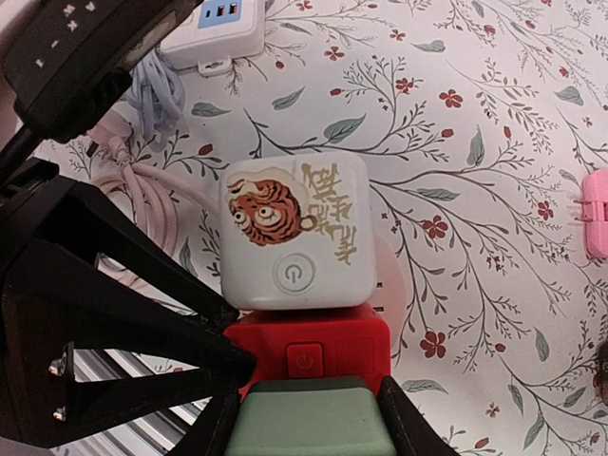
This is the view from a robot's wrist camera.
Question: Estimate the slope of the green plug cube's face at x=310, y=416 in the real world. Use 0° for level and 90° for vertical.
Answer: 81 deg

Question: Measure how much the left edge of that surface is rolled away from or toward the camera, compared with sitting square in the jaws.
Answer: away from the camera by 3 deg

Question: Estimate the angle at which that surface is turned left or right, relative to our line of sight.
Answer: left by 7 deg

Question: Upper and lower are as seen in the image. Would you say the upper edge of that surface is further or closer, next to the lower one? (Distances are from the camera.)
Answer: further

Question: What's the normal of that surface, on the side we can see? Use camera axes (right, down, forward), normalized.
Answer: (-0.07, -1.00, 0.00)

